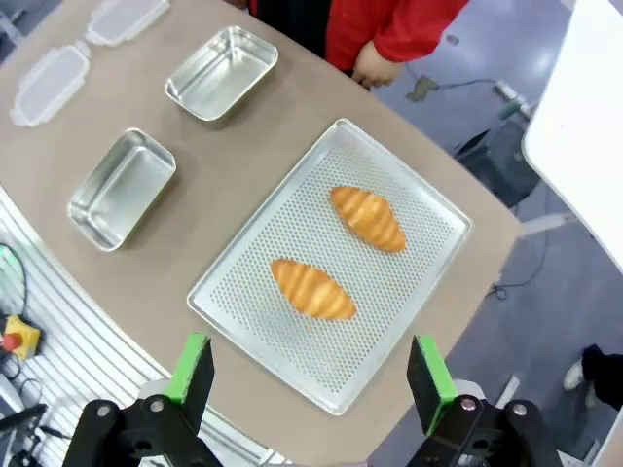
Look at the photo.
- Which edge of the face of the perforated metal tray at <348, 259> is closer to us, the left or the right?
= The left edge
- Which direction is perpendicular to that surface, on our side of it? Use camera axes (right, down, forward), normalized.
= (0.10, -0.16, -0.98)
